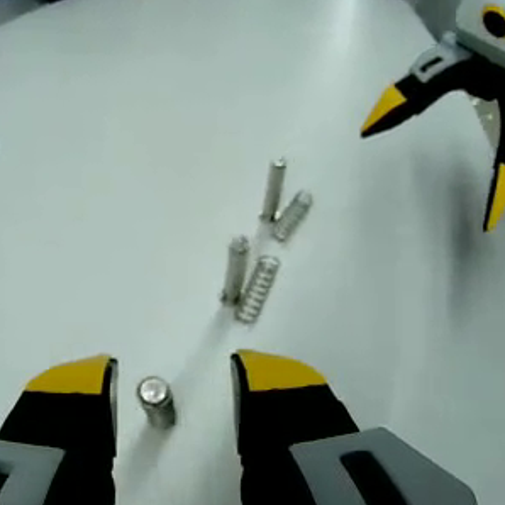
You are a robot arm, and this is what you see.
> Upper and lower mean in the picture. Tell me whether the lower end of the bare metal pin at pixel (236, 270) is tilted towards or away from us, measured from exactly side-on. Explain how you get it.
Ends: lower (230, 304); upper (241, 235)
Axis, upper to lower (right, down, forward): [-0.12, 0.64, 0.76]
Result: away from us
